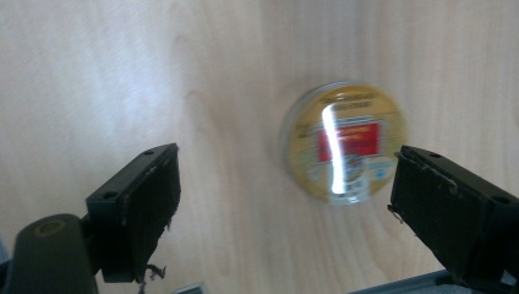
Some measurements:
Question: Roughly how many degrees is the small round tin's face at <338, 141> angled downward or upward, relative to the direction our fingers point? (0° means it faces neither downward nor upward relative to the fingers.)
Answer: 2 degrees up

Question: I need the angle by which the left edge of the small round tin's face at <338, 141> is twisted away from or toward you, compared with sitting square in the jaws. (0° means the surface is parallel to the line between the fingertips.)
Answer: 8 degrees toward

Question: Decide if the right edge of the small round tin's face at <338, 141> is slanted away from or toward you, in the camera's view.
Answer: away

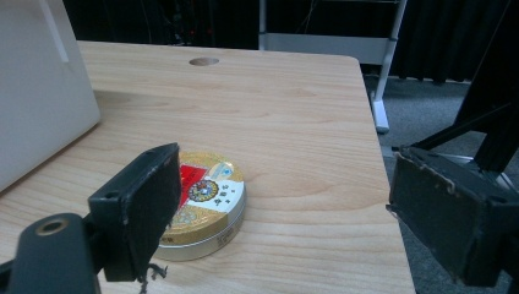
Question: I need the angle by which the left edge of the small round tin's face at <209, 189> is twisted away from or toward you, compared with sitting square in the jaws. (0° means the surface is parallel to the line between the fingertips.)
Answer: 1 degree away

